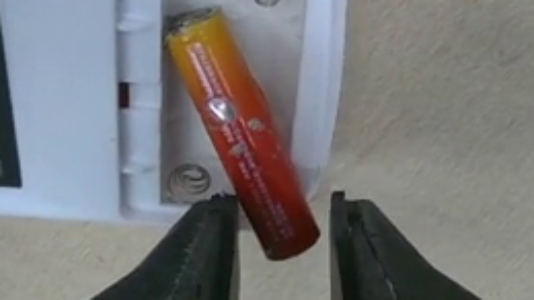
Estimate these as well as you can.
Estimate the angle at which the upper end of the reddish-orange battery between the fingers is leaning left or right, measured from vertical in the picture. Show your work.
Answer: Ends: upper (186,11); lower (298,253)
Result: 25° left
